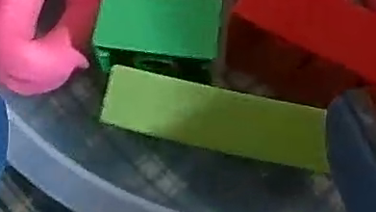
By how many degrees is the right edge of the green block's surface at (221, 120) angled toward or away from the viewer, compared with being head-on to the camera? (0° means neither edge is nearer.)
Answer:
0 degrees
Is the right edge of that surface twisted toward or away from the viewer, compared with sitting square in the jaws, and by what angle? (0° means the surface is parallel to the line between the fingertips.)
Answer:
Toward by 6 degrees
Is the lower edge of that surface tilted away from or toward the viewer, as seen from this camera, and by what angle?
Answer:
Toward by 3 degrees
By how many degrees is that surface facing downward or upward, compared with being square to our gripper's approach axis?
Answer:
Up by 36 degrees
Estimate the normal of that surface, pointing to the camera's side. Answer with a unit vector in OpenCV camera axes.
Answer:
(-0.05, -0.09, -1.00)
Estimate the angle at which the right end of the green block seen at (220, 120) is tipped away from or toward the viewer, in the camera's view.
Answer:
Toward by 1 degree
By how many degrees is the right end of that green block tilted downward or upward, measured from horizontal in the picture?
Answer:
Down by 14 degrees
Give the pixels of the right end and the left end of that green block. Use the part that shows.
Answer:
(334, 146) and (106, 90)
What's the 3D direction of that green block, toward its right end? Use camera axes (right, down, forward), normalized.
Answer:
(0.96, 0.25, -0.07)
